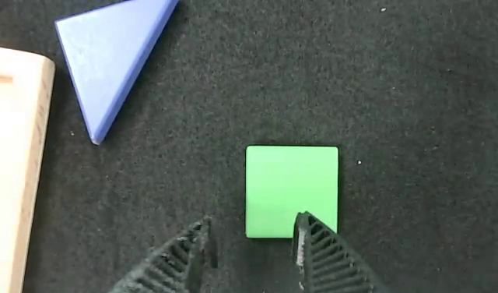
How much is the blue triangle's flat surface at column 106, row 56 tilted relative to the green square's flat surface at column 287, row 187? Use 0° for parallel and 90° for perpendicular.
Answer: 2 degrees
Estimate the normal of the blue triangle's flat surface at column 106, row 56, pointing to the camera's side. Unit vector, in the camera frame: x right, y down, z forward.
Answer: (0.06, -0.07, -1.00)
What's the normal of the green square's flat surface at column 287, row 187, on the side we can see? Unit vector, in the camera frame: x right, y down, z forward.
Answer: (0.05, -0.10, -0.99)
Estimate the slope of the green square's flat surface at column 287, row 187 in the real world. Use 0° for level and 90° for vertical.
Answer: 2 degrees
